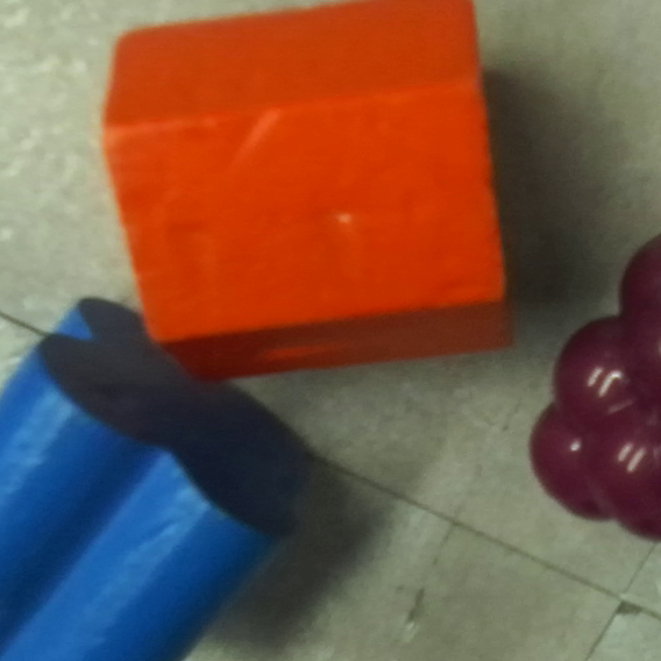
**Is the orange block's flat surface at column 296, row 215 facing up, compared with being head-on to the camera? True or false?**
false

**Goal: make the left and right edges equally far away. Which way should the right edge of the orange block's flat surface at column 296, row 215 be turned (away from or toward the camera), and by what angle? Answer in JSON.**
{"turn": "away", "degrees": 8}

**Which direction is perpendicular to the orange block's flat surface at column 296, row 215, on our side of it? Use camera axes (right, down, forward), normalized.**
[-0.11, 0.27, -0.96]

